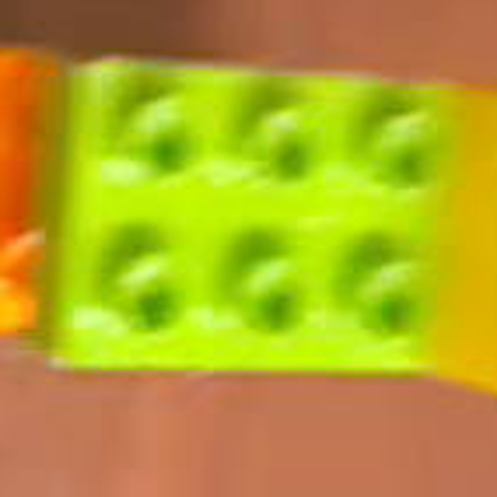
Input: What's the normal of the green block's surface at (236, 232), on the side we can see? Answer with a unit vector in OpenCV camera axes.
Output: [0.52, 0.12, -0.85]
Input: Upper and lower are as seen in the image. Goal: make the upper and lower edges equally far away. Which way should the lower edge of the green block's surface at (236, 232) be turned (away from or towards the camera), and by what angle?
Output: turn it towards the camera by 7 degrees
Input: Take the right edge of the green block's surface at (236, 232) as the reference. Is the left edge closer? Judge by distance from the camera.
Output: yes
